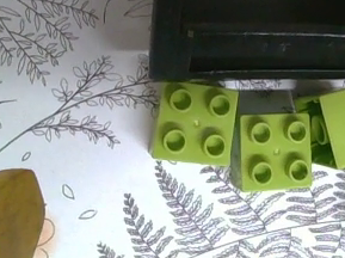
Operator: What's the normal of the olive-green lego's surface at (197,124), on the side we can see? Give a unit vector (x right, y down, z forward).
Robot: x=0.11, y=0.03, z=-0.99
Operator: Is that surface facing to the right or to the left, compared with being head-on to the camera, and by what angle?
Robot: right by 9°
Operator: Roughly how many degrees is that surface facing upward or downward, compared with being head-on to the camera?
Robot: down by 1°
